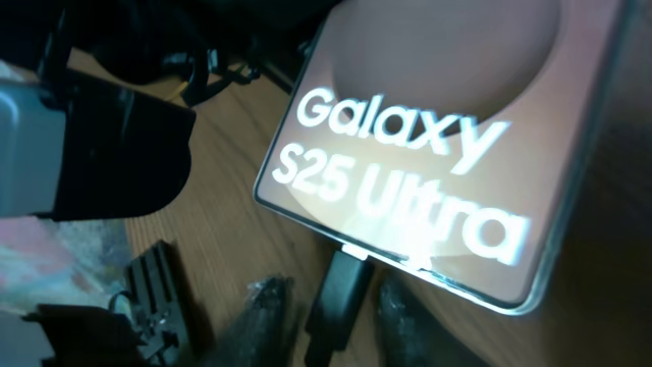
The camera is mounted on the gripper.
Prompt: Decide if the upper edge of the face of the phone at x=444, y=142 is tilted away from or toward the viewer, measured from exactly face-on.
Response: away from the viewer

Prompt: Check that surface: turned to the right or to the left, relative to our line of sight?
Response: to the left

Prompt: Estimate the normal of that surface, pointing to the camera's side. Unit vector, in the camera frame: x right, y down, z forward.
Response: [-0.52, -0.26, -0.81]

